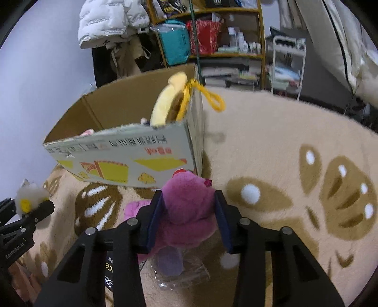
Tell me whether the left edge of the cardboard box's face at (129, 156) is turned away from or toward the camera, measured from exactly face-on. away from the camera
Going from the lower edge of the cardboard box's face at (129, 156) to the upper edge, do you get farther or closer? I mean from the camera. closer
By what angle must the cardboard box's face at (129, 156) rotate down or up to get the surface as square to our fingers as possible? turn it up by 39 deg
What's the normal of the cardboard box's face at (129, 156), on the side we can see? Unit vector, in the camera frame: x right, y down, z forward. (-0.08, 0.79, -0.61)
